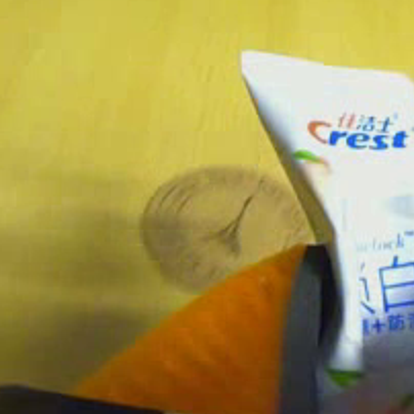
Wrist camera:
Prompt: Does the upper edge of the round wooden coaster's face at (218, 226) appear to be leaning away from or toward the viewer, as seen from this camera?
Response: away from the viewer

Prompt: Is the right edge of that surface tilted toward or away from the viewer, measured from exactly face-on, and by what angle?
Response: away from the viewer by 5°

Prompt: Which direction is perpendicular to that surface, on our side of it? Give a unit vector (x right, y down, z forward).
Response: (0.06, -0.50, -0.86)

